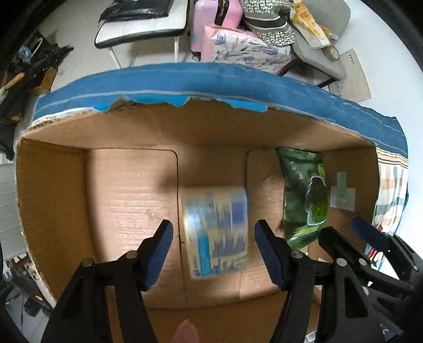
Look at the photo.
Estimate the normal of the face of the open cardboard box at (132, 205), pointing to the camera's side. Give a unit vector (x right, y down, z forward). [0.17, 0.03, -0.99]
